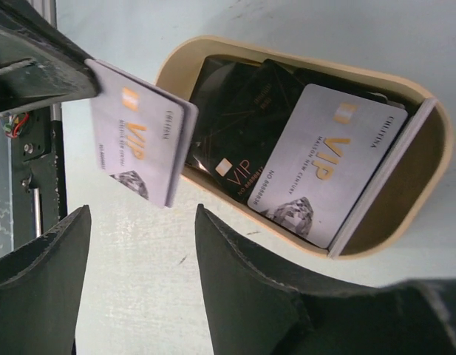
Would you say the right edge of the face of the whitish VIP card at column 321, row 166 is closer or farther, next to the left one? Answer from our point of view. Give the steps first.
Normal (right, down, forward): [-0.44, -0.05, -0.90]
Result: Closer.

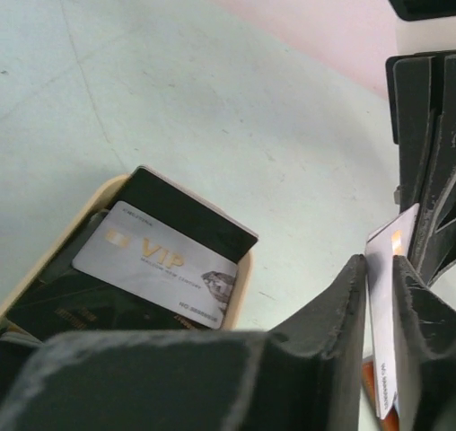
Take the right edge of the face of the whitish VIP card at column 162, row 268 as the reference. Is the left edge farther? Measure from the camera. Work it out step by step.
Normal (right, down, forward): [0.52, -0.53, -0.67]
Result: No.

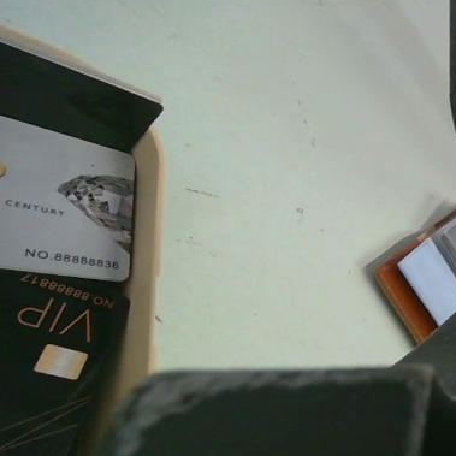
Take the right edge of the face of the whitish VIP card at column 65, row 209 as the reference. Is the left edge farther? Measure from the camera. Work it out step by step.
Normal (right, down, forward): [0.52, -0.44, -0.74]
Result: No.

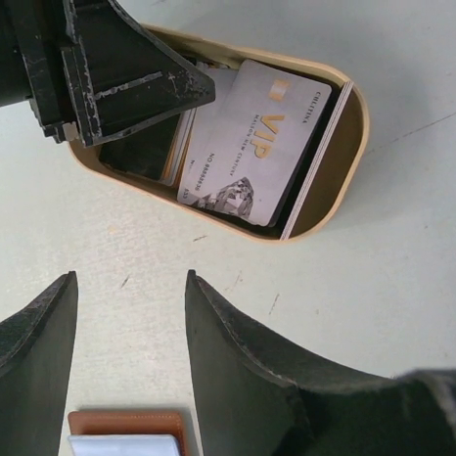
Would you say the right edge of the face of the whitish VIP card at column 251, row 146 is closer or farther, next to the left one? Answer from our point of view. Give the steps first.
Normal (right, down, forward): [-0.27, 0.02, -0.96]
Result: Closer.

